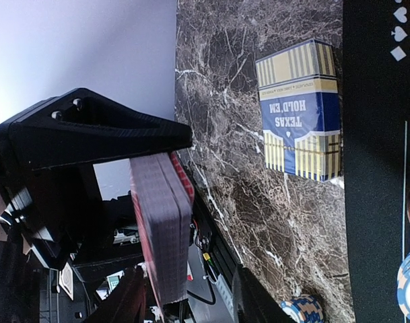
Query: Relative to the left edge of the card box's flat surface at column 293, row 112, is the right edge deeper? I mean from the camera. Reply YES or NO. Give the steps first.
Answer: Normal (right, down, forward): (-0.92, 0.16, -0.36)
Result: NO
